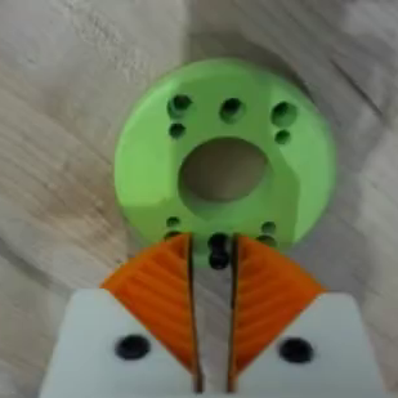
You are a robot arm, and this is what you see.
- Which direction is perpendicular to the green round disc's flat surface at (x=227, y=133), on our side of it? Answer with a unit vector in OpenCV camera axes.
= [0.01, 0.45, -0.89]
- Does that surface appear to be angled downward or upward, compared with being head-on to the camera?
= downward
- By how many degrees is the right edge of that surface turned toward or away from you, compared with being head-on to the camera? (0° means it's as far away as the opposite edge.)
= 4° away from me
